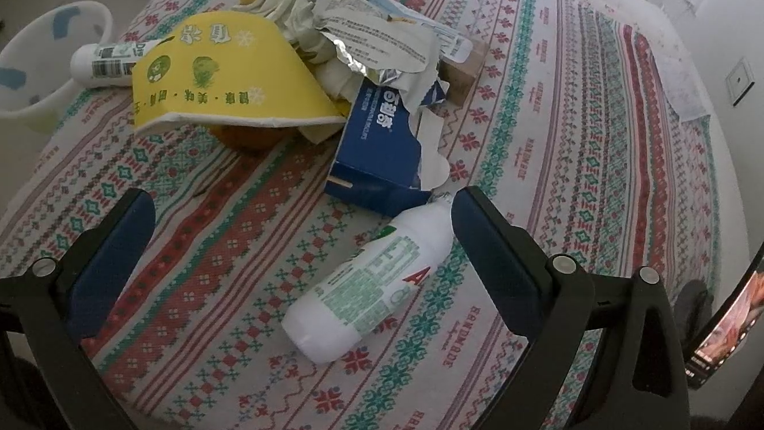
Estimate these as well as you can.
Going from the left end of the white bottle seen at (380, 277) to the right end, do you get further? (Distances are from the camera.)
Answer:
yes
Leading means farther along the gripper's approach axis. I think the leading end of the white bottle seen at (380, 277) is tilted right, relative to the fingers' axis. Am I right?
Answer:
yes
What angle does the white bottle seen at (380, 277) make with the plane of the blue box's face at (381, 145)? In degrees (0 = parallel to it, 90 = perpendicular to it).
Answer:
3 degrees
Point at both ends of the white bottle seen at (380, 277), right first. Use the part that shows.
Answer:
(456, 199) and (297, 346)
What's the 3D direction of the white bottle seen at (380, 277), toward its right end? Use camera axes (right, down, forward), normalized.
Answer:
x=0.68, y=-0.64, z=0.35
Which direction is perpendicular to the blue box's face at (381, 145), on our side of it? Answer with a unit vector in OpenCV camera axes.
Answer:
x=0.32, y=-0.24, z=-0.92
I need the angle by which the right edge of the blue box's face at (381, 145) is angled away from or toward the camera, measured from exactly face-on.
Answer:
20 degrees away from the camera
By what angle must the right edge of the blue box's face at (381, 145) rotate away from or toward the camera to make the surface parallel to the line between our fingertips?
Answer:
turn it 7 degrees toward the camera
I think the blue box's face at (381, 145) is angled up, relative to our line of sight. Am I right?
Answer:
yes
